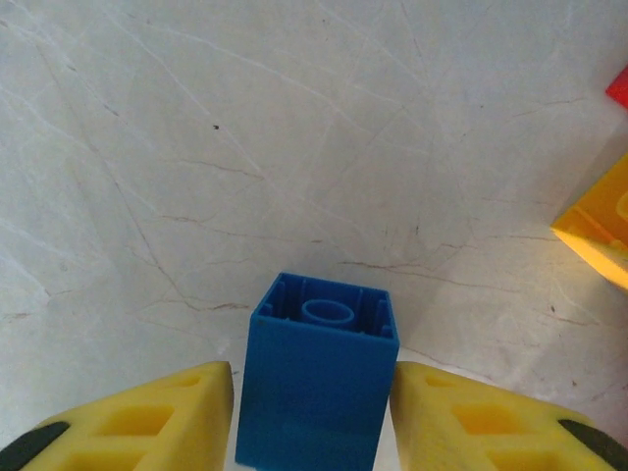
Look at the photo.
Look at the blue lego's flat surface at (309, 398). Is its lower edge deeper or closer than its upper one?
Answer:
Deeper
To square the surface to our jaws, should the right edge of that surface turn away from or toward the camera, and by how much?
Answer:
Turn it away from the camera by 7°
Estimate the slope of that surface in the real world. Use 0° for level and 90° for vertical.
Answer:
3°
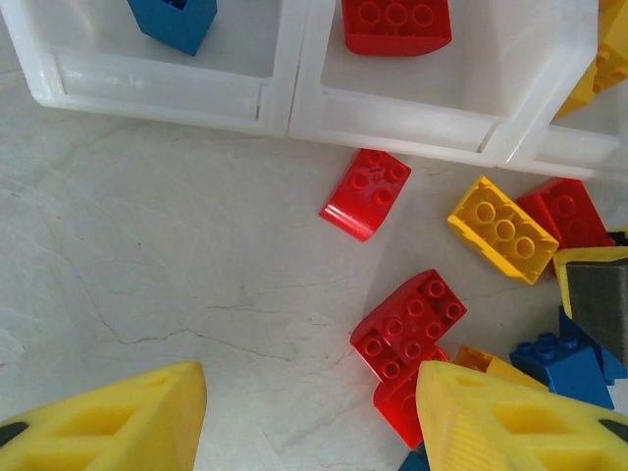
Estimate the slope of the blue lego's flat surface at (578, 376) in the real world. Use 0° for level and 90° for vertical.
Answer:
1°
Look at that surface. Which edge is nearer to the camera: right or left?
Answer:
Left
